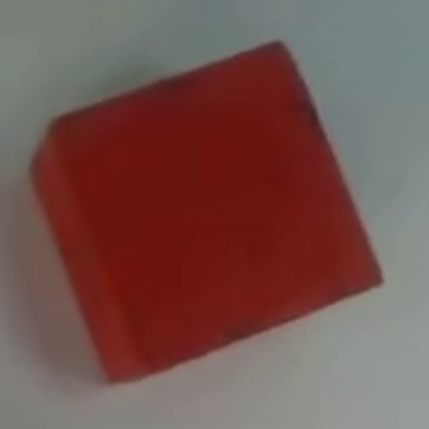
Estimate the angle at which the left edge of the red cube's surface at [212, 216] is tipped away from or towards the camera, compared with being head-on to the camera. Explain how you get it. Normal (right, down, forward): x=0.18, y=-0.16, z=-0.97
Result: 10 degrees towards the camera
